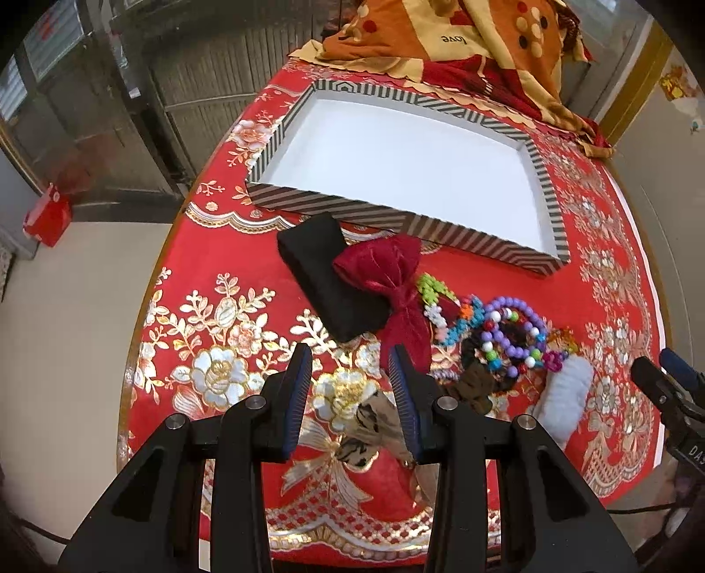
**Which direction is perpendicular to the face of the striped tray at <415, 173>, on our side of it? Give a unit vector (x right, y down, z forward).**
(0.06, -0.37, -0.93)

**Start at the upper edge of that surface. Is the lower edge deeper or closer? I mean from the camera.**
closer

